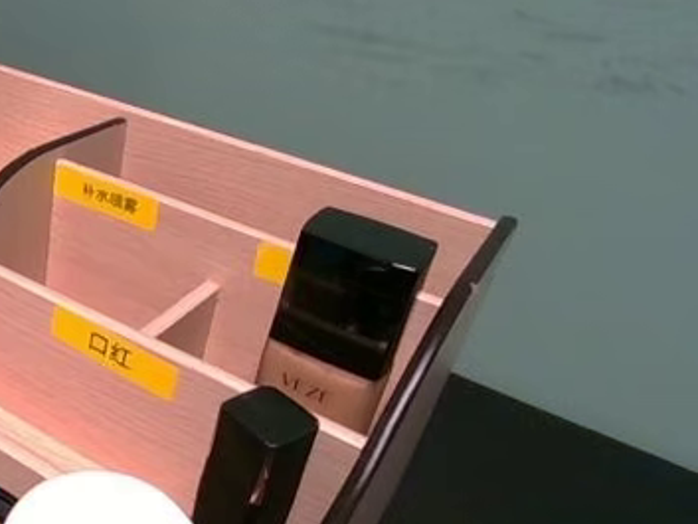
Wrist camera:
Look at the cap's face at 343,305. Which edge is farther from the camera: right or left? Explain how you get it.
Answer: Normal (right, down, forward): (-0.28, 0.35, -0.89)
Result: Left.
